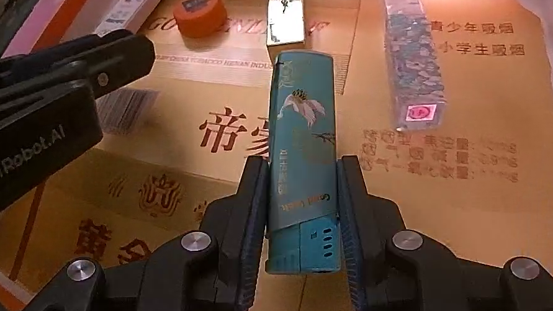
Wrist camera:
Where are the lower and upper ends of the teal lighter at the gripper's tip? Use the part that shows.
x=306, y=274 and x=299, y=50
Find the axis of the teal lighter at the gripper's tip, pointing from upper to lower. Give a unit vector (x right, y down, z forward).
[0.00, 0.93, -0.37]
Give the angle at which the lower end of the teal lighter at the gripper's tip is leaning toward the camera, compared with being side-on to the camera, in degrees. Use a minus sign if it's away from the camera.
23
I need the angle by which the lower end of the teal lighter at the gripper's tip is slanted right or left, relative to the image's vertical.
2 deg right
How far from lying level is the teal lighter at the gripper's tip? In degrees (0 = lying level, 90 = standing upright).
4 deg
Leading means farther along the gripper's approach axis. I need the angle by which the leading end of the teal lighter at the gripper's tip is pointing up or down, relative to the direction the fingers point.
40 deg up
